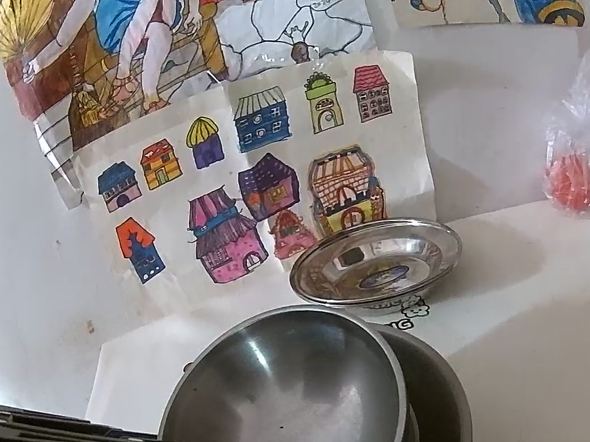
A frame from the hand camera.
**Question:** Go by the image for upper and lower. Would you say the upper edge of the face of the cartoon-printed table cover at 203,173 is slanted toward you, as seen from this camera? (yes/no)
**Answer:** Yes

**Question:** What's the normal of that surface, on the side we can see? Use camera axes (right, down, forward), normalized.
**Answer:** x=0.08, y=0.31, z=-0.95

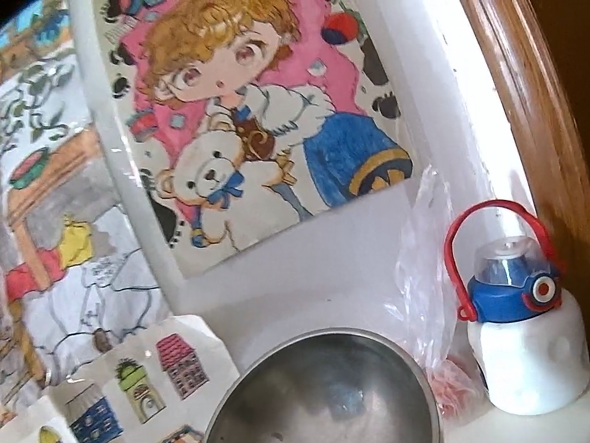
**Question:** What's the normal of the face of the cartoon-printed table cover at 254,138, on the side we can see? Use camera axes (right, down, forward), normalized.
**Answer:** x=0.18, y=-0.05, z=-0.98

